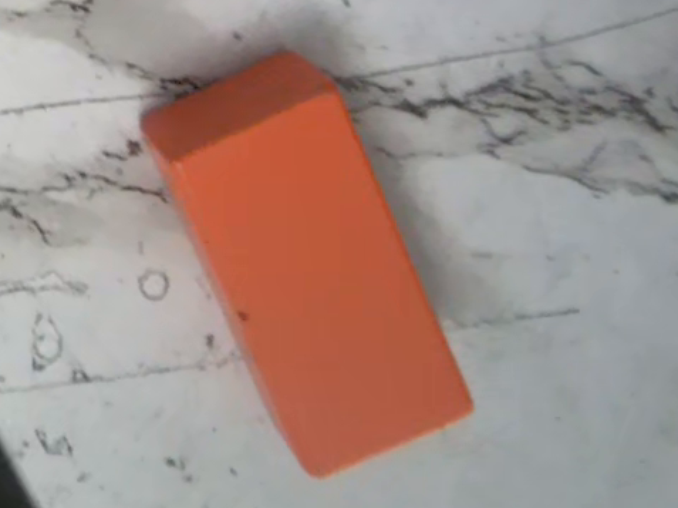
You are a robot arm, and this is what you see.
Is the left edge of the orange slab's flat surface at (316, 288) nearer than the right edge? Yep.
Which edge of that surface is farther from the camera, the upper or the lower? Lower.
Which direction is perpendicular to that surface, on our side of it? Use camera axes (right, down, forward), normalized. x=0.44, y=0.48, z=-0.76
